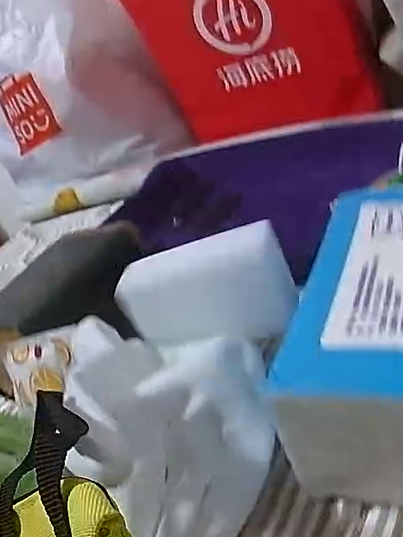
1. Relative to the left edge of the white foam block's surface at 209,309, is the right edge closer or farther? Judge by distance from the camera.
closer
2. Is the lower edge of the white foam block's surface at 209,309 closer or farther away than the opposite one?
farther away
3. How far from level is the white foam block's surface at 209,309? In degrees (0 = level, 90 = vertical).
66 degrees
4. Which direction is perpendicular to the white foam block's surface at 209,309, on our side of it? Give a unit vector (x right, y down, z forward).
x=-0.33, y=0.15, z=-0.93
